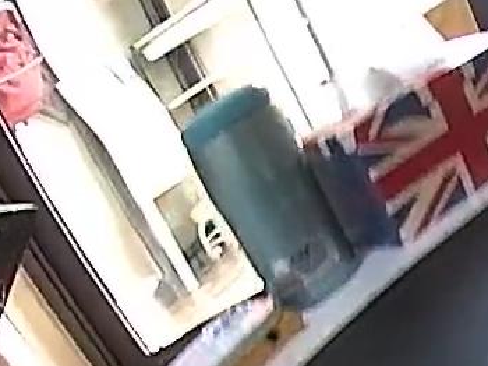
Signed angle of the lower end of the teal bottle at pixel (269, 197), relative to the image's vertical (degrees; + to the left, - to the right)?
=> -26
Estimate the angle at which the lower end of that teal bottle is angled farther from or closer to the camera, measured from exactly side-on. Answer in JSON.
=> {"direction": "farther", "degrees": 10}
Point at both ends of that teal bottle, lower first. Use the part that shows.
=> (320, 299) and (221, 96)
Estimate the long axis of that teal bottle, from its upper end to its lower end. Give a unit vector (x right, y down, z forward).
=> (0.49, 0.86, 0.14)
